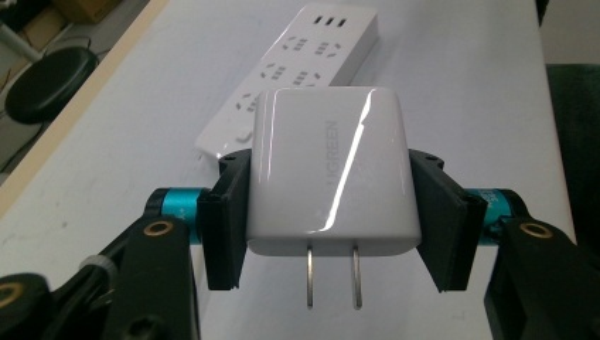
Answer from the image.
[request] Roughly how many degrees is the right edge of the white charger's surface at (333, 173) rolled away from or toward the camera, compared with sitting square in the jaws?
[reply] Toward by 2°
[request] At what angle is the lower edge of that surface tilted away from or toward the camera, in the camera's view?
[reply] Toward by 27°
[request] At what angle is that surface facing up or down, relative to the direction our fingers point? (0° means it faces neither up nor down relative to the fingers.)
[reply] Up by 45°
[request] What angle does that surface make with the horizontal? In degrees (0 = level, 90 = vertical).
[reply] 13°
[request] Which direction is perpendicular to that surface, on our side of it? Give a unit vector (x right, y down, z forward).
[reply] x=-0.03, y=-0.47, z=-0.88
